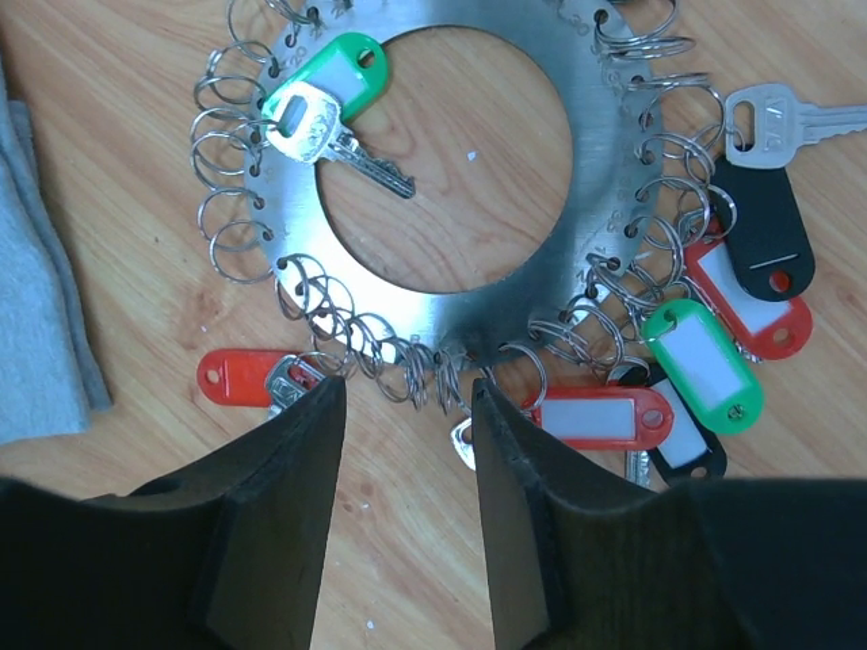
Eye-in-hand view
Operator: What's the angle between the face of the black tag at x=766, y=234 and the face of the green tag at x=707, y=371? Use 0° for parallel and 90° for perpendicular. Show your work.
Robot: Normal (right, down, forward): x=-0.19, y=0.05, z=-0.98
Other normal: x=-0.12, y=0.18, z=-0.98
Result: 8 degrees.
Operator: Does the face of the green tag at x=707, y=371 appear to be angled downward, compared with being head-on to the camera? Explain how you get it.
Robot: Normal (right, down, forward): x=-0.12, y=0.18, z=-0.98
Result: Yes.
